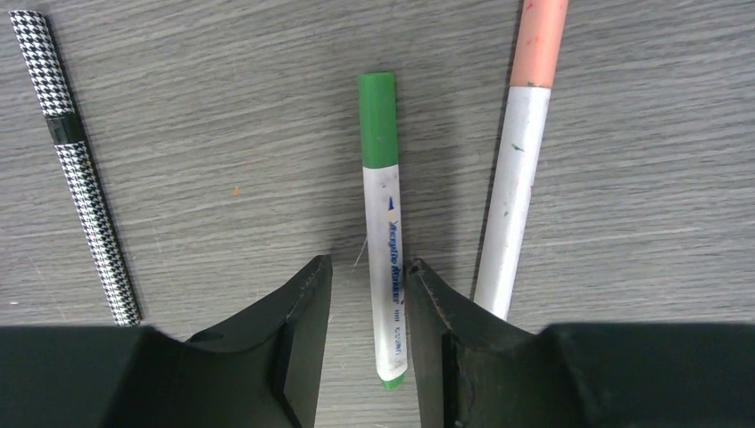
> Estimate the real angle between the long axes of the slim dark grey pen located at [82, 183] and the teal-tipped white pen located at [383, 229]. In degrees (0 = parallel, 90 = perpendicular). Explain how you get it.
Ends: upper [23, 10]; lower [130, 327]
Axis, lower to upper (right, down, forward): [-0.09, -0.95, -0.30]
Other ends: upper [373, 73]; lower [392, 389]
Other axis, lower to upper: [-0.06, -0.95, -0.32]
Result: 2 degrees
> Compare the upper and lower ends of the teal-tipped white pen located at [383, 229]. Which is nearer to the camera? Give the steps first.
Ends: upper [373, 73]; lower [392, 389]
Axis, lower to upper (right, down, forward): [-0.06, -0.95, -0.32]
Result: upper
